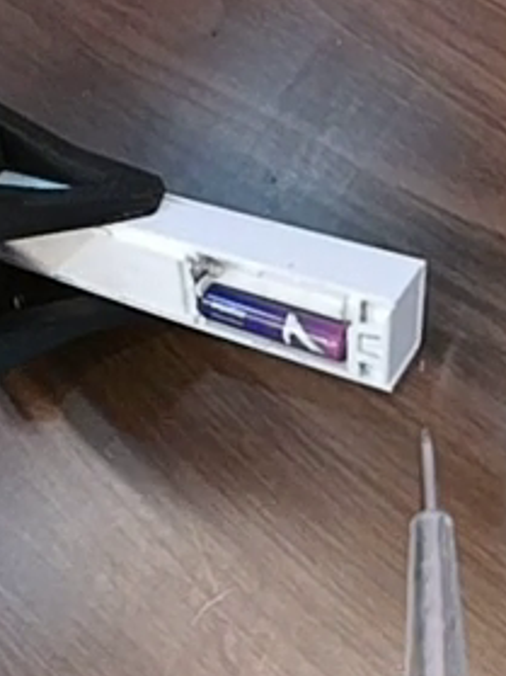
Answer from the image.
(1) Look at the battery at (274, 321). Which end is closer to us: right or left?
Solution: the right end
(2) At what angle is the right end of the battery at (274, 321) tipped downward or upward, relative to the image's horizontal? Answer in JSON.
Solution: {"direction": "down", "degrees": 18}
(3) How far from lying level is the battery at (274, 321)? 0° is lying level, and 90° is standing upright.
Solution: 0°
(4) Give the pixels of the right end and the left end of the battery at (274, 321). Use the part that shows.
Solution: (349, 346) and (199, 296)
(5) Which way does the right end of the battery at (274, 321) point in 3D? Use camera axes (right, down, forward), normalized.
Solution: (0.86, 0.29, -0.42)
